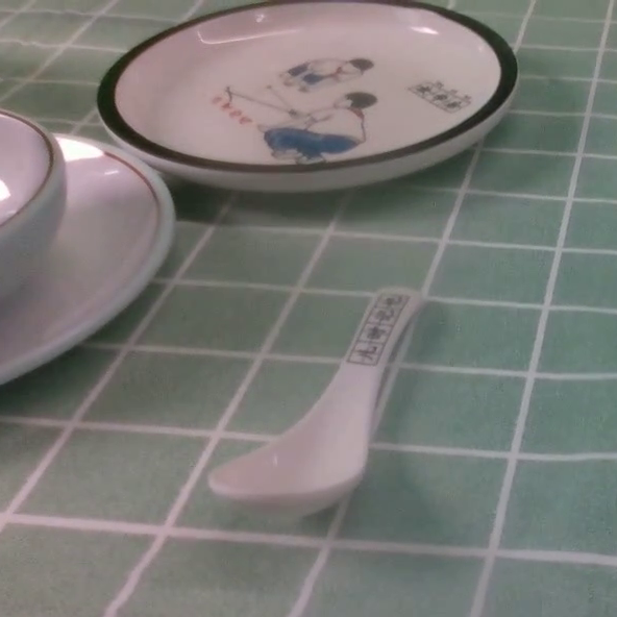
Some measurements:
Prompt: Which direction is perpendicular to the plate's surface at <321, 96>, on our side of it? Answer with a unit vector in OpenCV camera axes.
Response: x=-0.20, y=-0.77, z=-0.60

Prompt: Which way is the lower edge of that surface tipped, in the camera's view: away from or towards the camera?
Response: towards

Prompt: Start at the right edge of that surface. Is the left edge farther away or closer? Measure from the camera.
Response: farther away

